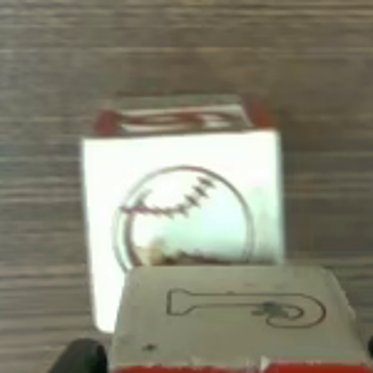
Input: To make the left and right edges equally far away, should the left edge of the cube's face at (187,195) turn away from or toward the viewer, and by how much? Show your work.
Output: Normal (right, down, forward): x=-0.05, y=0.15, z=-0.99
Result: turn it 3° toward the viewer
